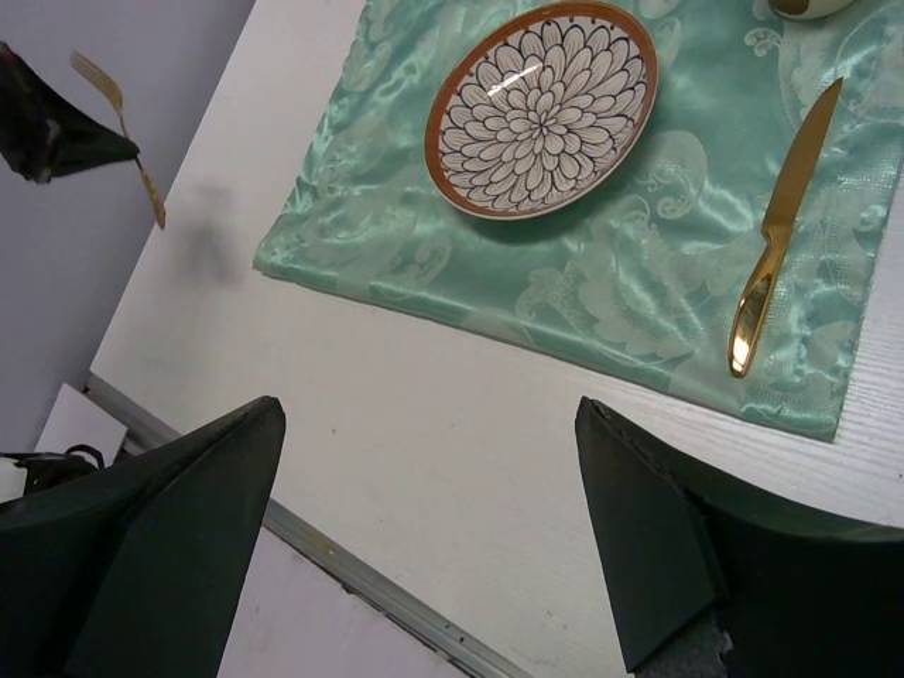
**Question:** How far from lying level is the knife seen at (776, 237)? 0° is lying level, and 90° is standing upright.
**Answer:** 1 deg

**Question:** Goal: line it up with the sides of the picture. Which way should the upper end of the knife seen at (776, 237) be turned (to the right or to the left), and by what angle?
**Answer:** turn it 19 deg left

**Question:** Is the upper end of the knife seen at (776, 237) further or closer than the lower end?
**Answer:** further

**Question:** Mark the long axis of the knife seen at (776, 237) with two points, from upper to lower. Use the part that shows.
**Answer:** (830, 77) and (729, 374)

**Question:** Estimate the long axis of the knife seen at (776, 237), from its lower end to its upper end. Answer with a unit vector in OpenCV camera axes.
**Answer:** x=0.36, y=-0.93, z=0.10

